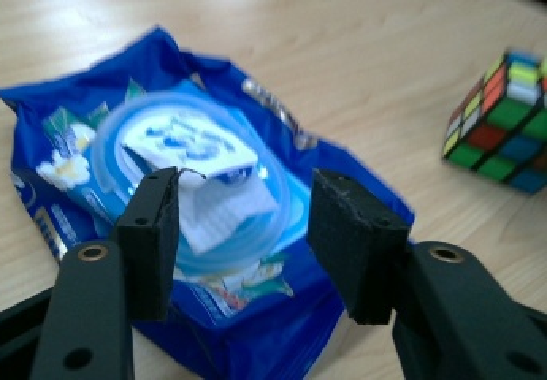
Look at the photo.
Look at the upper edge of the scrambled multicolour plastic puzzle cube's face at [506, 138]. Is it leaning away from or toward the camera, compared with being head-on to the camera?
Toward the camera.
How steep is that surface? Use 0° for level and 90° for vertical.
88°.
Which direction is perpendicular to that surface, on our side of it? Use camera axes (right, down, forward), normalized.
x=-0.43, y=0.66, z=-0.61
